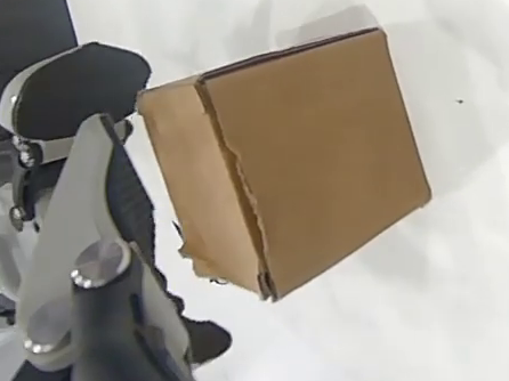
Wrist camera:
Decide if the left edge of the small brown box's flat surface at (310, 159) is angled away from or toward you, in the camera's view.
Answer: toward me
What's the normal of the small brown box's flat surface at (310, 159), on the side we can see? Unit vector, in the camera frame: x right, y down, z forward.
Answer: (0.43, 0.12, -0.90)
